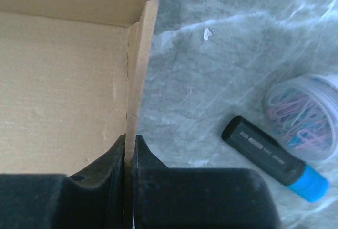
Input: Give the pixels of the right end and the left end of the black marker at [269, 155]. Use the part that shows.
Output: [321, 197] and [229, 122]
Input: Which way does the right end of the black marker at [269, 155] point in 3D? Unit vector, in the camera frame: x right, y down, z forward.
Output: (0.77, 0.59, 0.26)
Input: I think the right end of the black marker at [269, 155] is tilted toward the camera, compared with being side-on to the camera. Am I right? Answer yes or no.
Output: No.
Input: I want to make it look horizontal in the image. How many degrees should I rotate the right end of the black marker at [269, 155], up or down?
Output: Turn it up by 39°.
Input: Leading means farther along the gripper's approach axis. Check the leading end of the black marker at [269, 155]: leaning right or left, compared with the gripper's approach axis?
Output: Left.
